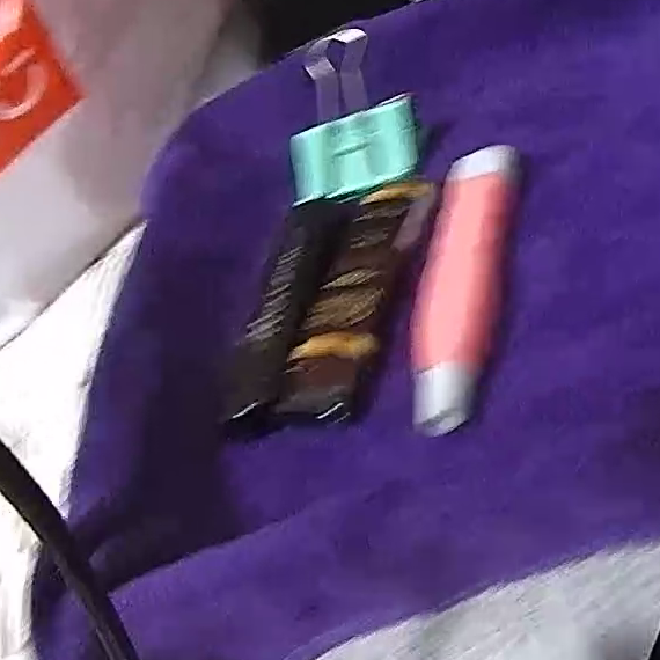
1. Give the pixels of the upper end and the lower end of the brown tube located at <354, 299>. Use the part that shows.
<405, 171> and <313, 431>
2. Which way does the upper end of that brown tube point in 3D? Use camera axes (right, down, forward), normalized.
(0.28, -0.78, 0.56)
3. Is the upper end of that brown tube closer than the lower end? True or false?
false
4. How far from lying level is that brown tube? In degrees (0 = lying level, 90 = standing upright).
1 degree
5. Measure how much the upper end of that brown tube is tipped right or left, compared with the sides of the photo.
19 degrees right
